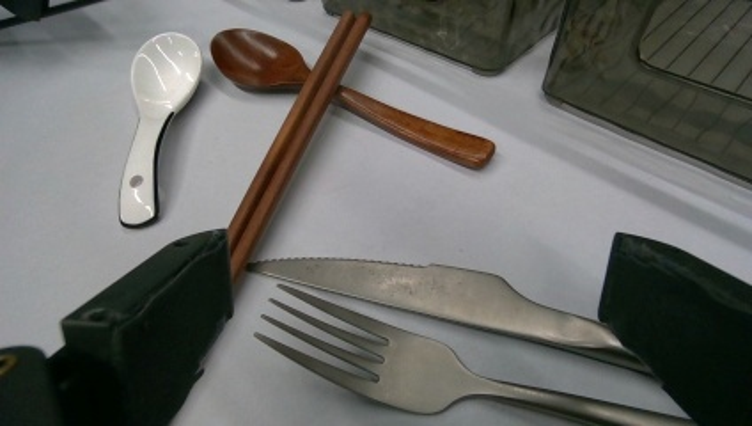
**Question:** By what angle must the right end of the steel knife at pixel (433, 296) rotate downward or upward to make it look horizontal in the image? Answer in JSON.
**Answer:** {"turn": "up", "degrees": 13}

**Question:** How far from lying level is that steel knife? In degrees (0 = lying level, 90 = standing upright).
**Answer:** 1°

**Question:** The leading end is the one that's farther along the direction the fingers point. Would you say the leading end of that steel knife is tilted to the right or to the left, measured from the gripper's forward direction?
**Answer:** left

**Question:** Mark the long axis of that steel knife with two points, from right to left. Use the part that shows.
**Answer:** (653, 346) and (250, 253)

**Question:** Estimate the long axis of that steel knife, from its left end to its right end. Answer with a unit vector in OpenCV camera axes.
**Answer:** x=0.94, y=0.17, z=-0.29

